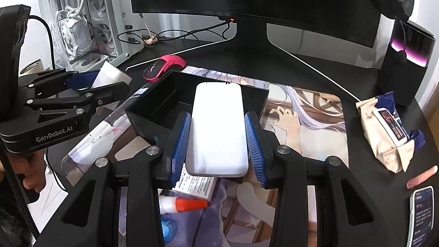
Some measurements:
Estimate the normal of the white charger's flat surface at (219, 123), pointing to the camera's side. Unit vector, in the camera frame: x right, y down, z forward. x=0.05, y=-0.57, z=-0.82
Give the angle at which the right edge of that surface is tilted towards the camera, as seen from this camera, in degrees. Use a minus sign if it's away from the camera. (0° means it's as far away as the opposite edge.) -3
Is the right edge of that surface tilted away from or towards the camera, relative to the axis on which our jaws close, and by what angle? 2 deg away from the camera.
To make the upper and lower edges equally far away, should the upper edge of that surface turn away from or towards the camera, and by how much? Turn it 35 deg towards the camera.
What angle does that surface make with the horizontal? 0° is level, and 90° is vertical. 8 deg.
